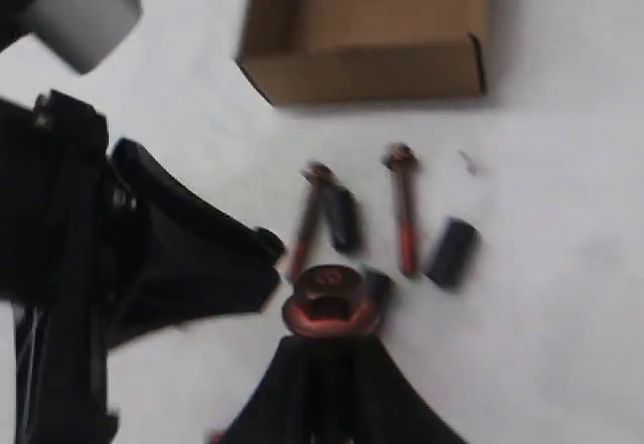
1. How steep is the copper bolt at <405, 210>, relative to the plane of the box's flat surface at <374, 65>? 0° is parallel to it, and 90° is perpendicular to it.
83 deg
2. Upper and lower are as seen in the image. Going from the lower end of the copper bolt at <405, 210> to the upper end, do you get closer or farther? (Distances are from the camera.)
farther
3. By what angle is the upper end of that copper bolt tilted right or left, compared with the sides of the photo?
left by 4 deg
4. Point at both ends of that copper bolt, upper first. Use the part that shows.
<401, 144> and <409, 276>
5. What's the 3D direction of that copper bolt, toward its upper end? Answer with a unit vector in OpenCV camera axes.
(0.01, -0.91, 0.41)
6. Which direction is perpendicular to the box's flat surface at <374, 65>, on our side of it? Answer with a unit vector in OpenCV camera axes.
(-0.12, 0.93, -0.34)
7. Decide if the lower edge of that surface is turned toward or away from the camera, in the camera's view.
away
